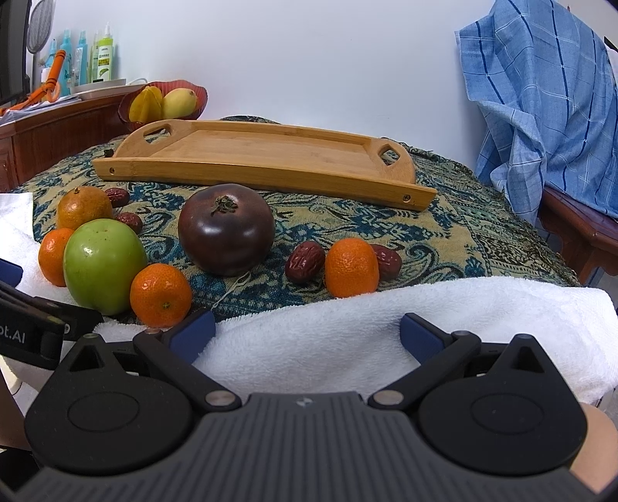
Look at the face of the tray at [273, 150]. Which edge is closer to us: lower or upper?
The lower edge.
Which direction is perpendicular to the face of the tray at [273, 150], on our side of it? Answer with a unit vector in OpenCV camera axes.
x=0.11, y=-0.84, z=-0.54
